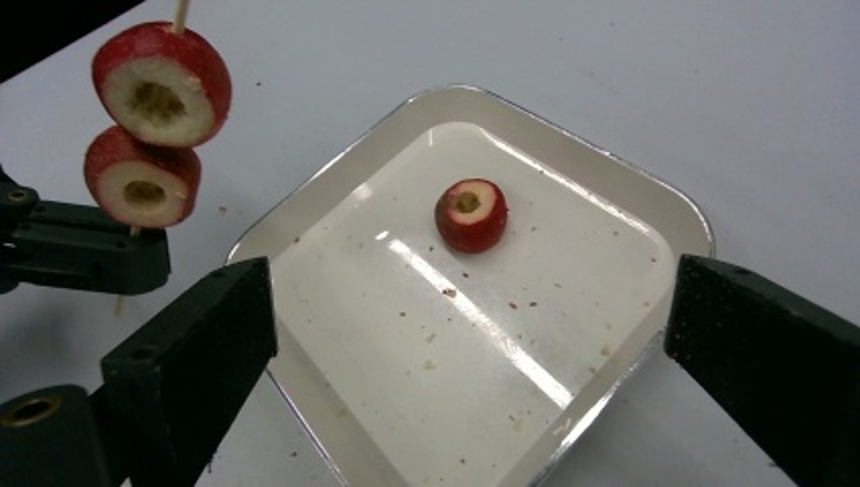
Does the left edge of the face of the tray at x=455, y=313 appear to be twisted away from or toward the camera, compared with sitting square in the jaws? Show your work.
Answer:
Normal (right, down, forward): [-0.22, -0.51, -0.83]
Line between the fingertips: [1.00, 0.01, 0.01]
Result: Away
